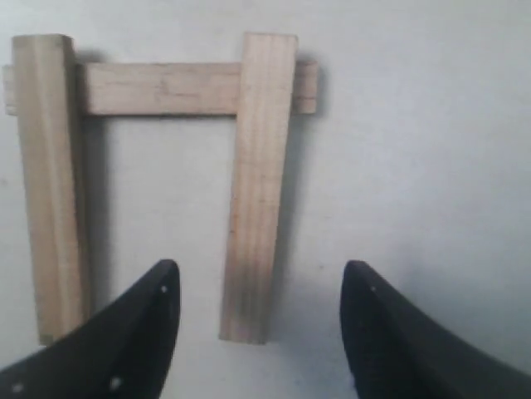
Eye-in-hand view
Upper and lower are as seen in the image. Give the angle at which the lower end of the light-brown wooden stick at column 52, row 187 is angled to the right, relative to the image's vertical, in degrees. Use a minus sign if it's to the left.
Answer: 4
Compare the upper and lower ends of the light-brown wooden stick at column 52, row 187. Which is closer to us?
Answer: Upper.
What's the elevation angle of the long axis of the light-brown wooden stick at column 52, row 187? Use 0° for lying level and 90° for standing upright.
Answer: 3°.
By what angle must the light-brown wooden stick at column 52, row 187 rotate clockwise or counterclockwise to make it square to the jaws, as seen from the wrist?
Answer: Turn it 1° CW.
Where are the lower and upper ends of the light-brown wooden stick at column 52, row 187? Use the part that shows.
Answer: column 62, row 339 and column 42, row 33
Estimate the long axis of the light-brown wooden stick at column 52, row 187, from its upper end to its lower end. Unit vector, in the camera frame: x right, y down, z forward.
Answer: (-0.01, 0.98, 0.19)
